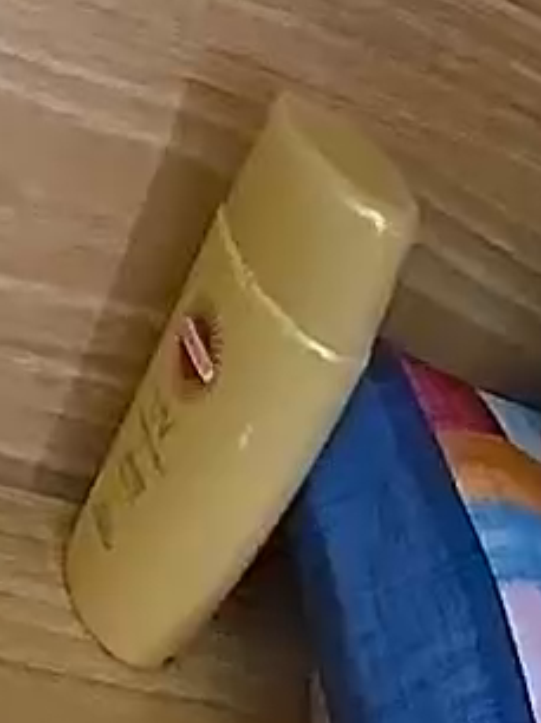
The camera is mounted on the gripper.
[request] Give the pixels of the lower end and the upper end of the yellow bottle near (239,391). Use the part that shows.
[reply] (109,651) and (345,122)
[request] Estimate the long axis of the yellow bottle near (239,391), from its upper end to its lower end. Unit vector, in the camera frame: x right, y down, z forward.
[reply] (-0.42, 0.80, 0.43)
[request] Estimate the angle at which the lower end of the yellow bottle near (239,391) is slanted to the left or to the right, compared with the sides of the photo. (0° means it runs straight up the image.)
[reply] 24 degrees to the left
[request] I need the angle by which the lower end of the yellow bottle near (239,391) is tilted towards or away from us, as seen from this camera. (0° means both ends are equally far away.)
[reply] 28 degrees away from us
